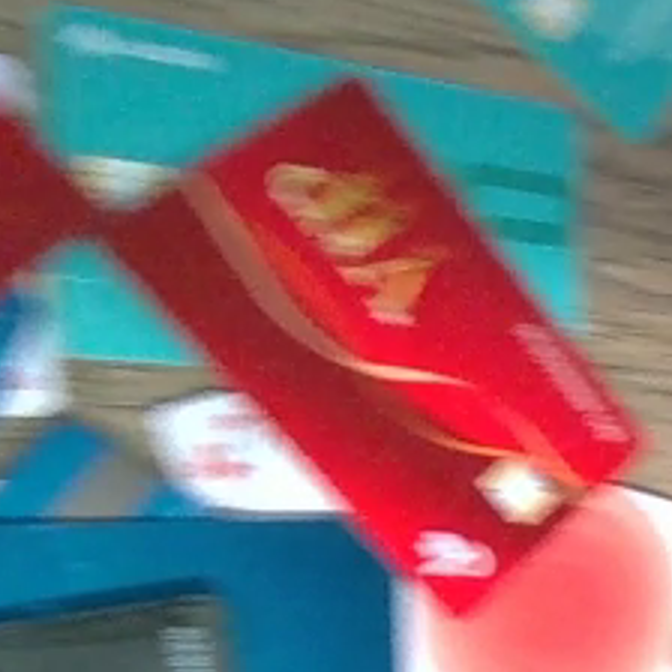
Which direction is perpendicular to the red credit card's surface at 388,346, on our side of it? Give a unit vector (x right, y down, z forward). x=0.23, y=-0.15, z=-0.96
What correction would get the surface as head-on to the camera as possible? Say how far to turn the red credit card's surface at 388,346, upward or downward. Turn it 8 deg down
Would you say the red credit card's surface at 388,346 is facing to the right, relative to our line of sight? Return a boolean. True
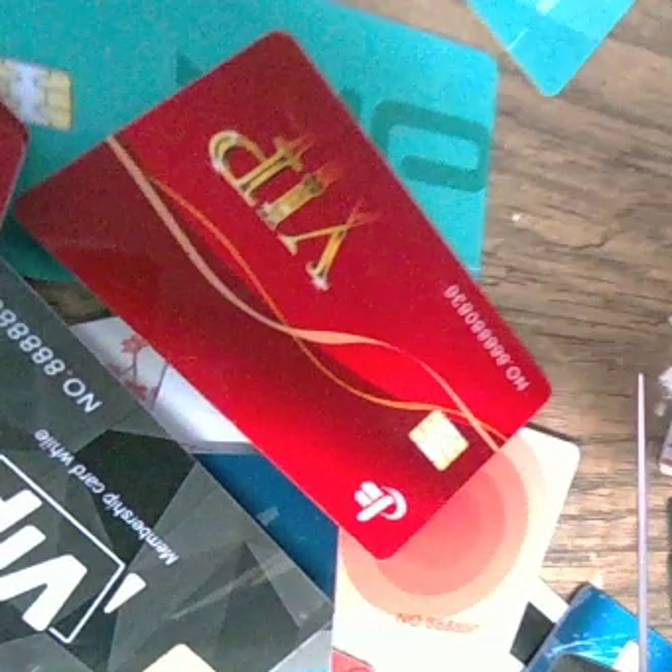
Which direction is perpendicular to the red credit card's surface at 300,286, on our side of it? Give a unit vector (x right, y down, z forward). x=0.25, y=-0.01, z=-0.97
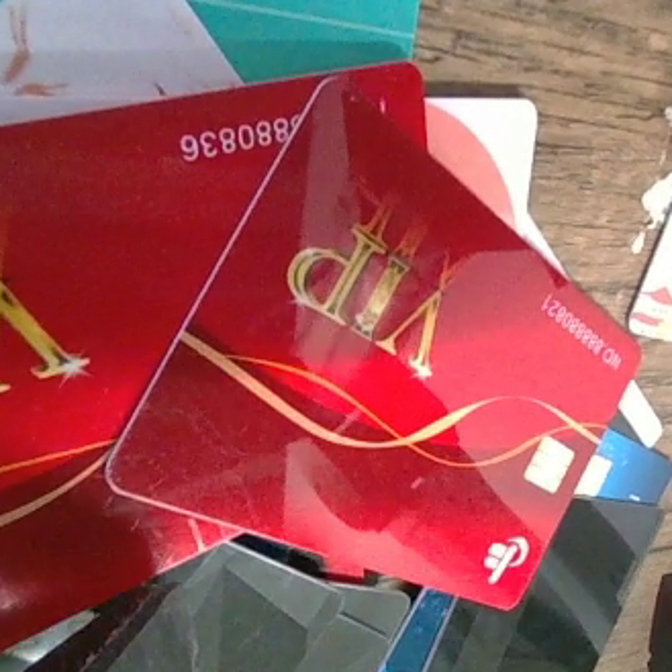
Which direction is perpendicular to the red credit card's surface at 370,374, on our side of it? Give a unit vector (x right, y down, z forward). x=0.55, y=0.26, z=-0.79
